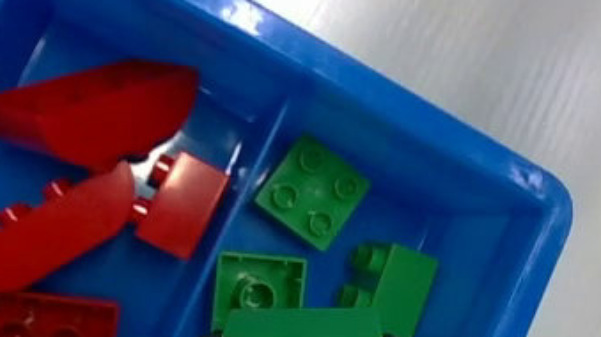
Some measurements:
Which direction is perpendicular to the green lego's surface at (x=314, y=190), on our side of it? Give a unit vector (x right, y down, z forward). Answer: [0.22, 0.04, -0.98]
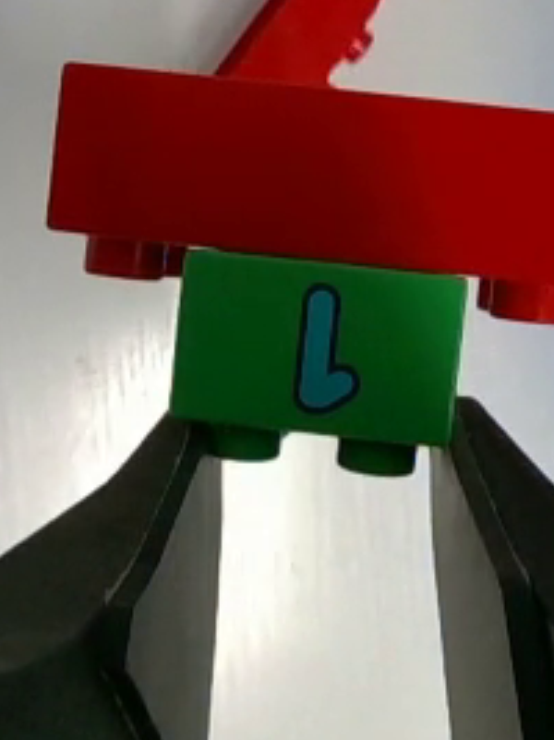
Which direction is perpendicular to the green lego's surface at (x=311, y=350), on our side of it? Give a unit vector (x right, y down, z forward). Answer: [-0.05, 0.14, -0.99]
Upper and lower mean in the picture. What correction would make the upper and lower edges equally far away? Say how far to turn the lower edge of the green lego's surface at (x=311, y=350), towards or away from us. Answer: Turn it towards us by 7°.
